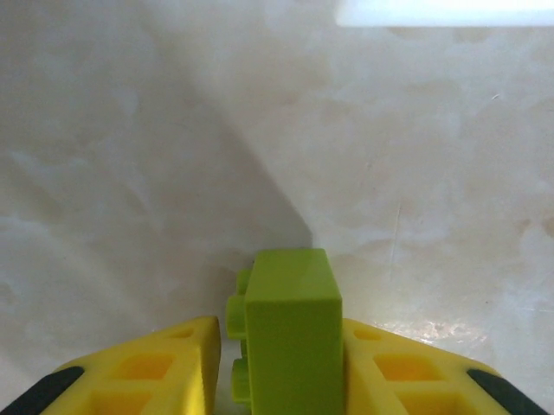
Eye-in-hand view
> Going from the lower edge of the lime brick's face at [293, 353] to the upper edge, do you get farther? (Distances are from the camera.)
No
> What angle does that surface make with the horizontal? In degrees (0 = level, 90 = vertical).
3 degrees
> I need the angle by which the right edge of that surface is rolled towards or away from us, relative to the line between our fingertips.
2 degrees towards
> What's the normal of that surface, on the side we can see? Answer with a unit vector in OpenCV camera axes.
(-0.02, 0.20, -0.98)
